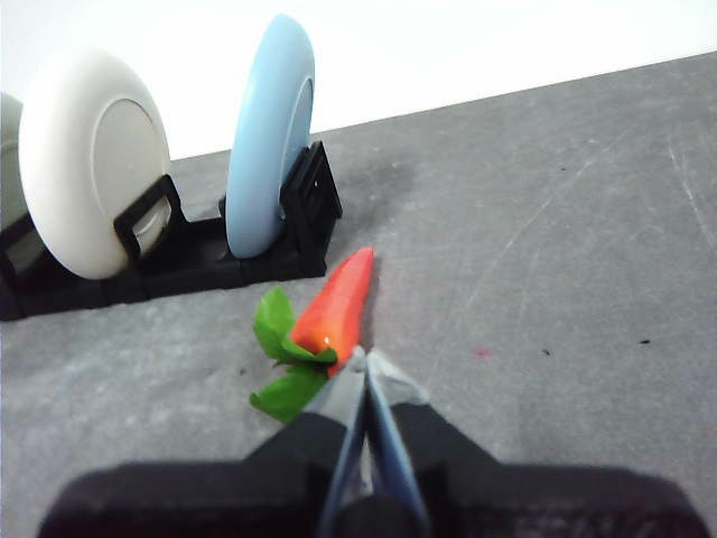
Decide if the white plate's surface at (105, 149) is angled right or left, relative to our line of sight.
right

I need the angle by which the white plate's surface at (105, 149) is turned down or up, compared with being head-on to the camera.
0 degrees

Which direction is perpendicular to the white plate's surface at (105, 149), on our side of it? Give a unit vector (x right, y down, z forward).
[0.99, 0.07, -0.10]

